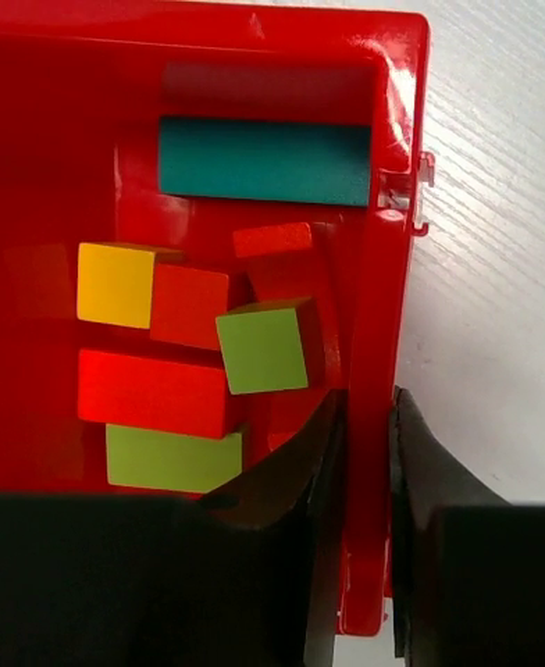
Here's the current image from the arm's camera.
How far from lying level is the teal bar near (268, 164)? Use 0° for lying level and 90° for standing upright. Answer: 6 degrees
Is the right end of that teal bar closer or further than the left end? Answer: closer
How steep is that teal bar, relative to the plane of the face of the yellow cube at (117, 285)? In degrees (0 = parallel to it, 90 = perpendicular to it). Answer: 2 degrees
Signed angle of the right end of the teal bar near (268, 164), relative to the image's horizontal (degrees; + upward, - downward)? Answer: -4
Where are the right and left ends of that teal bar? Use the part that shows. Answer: (370, 172) and (158, 155)
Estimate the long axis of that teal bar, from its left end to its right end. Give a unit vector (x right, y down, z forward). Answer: x=0.96, y=0.09, z=-0.25
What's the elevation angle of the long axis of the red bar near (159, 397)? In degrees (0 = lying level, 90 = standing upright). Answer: 7 degrees
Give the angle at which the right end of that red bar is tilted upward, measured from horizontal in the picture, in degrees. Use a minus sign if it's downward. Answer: -8
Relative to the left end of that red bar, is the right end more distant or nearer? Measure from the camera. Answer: nearer
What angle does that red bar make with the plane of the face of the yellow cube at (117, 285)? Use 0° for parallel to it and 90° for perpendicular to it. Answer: 4 degrees
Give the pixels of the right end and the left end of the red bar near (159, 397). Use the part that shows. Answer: (237, 408) and (72, 384)
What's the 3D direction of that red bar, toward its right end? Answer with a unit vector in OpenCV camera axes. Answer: x=0.96, y=0.13, z=-0.26
